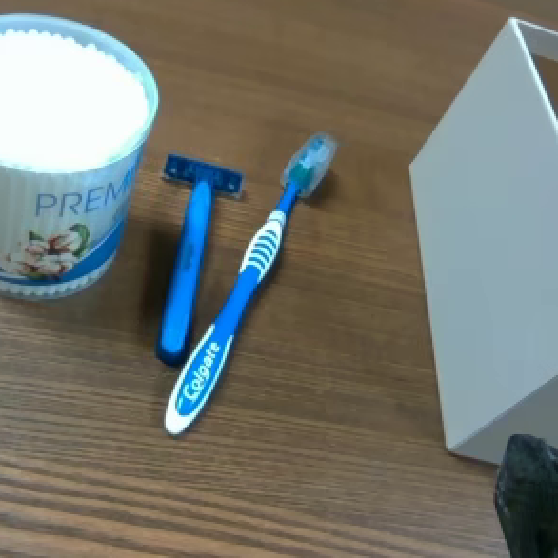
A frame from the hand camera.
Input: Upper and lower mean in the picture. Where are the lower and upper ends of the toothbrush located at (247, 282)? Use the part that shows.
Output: (170, 434) and (322, 133)
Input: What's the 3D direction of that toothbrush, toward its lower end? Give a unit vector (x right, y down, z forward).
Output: (-0.31, 0.68, -0.66)
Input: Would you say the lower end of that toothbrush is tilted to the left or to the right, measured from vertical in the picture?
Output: left
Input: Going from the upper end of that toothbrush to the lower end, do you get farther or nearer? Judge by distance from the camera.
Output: nearer
